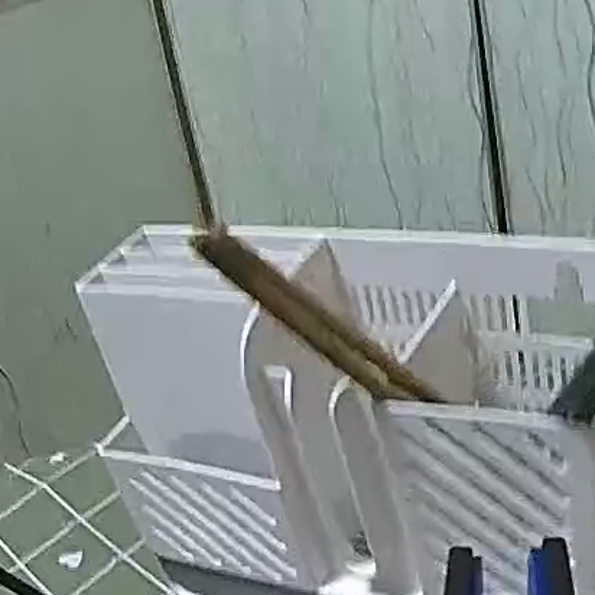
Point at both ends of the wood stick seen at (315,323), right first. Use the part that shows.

(435,415) and (196,230)

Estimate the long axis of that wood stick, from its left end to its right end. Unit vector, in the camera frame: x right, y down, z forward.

x=0.64, y=0.51, z=0.57

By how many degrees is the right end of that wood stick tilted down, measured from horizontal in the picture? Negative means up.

38

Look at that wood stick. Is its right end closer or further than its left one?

Further

